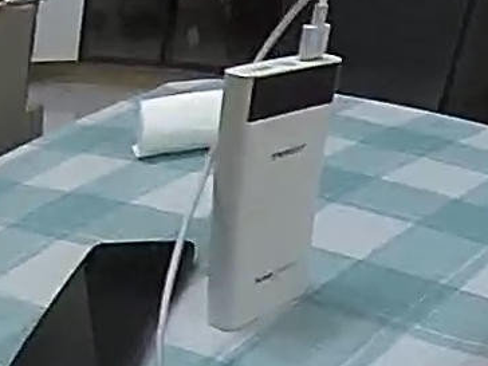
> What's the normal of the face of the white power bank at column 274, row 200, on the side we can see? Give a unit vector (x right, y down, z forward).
[0.64, 0.26, -0.72]
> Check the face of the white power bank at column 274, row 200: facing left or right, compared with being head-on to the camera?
Right
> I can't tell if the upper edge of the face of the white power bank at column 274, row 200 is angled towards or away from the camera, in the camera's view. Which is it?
Towards the camera
